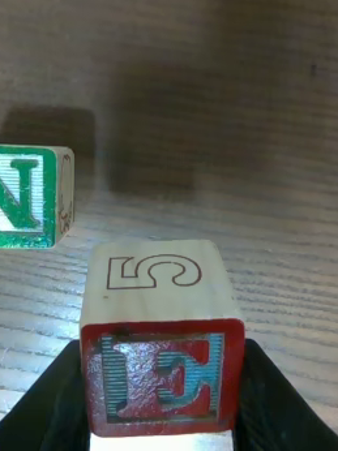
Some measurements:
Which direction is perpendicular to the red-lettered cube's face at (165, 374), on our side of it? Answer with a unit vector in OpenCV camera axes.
x=0.06, y=0.39, z=-0.92
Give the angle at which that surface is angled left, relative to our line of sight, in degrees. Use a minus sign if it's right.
-4
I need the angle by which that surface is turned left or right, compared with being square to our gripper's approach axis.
2 degrees right.
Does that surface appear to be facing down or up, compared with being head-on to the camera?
Down.
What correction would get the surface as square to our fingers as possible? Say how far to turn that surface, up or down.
Turn it 5 degrees down.
